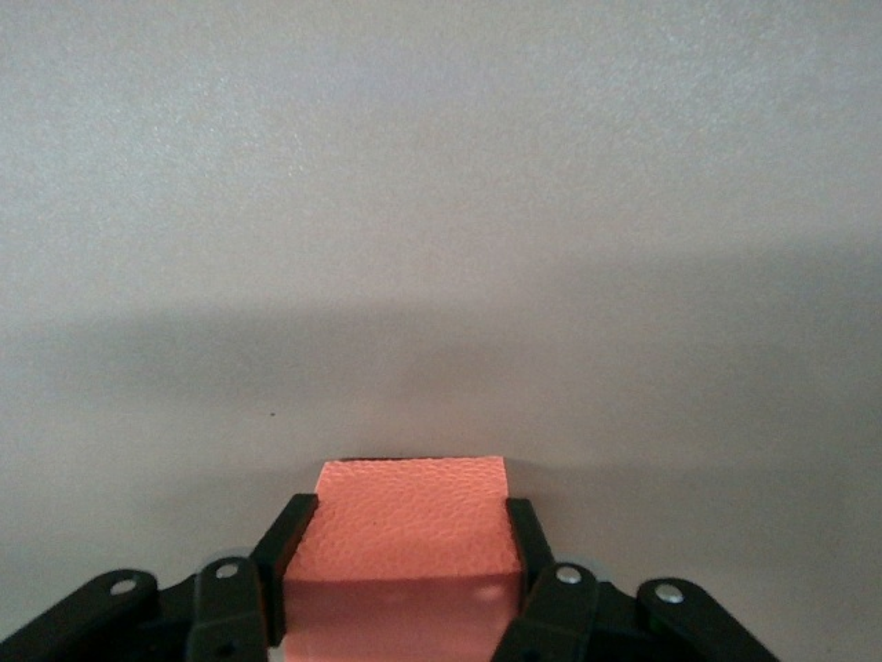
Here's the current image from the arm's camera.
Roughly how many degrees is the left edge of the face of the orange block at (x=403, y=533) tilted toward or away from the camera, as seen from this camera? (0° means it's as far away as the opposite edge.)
away from the camera by 4 degrees
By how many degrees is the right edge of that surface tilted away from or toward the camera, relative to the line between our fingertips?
away from the camera by 1 degree
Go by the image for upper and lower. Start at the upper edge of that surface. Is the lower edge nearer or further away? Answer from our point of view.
nearer
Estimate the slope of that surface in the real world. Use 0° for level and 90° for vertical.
85 degrees
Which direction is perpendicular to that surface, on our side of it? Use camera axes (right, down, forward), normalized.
x=-0.01, y=-0.95, z=-0.30
